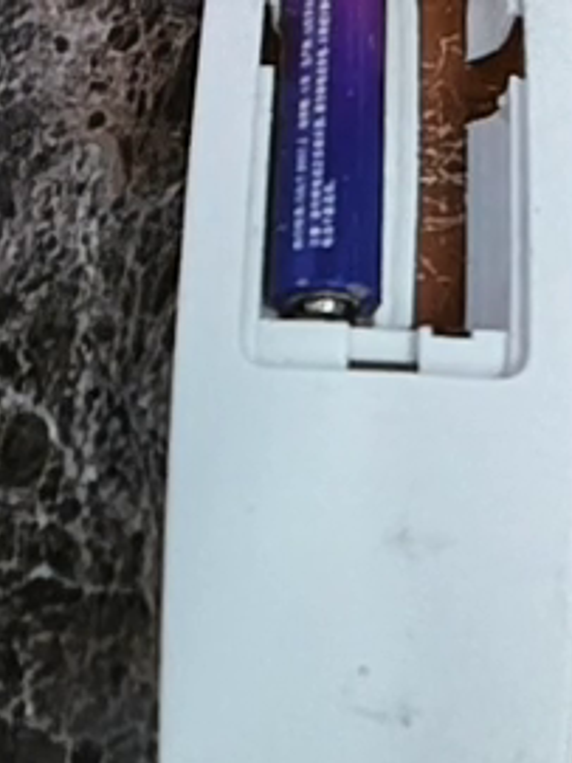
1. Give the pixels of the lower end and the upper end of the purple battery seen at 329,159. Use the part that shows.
326,319 and 332,0
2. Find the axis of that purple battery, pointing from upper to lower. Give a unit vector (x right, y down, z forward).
x=-0.02, y=0.95, z=-0.30
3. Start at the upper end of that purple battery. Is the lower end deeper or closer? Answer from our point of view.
Closer
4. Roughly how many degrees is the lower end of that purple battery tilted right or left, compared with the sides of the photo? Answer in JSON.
{"direction": "left", "degrees": 1}
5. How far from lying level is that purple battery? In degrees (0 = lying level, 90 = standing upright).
3°
